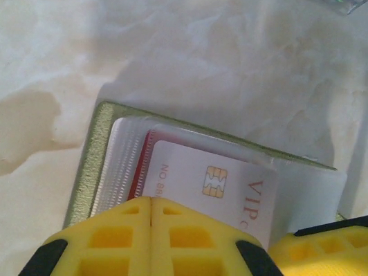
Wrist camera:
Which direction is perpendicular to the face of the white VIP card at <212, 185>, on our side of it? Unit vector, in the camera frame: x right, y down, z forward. (0.30, -0.05, -0.95)
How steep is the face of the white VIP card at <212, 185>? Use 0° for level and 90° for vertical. 15 deg.
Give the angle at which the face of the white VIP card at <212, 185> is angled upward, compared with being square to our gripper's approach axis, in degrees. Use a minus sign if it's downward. 34
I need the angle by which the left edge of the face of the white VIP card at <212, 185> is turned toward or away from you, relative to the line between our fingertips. 10 deg toward.
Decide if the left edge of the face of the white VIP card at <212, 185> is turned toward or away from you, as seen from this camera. Toward.
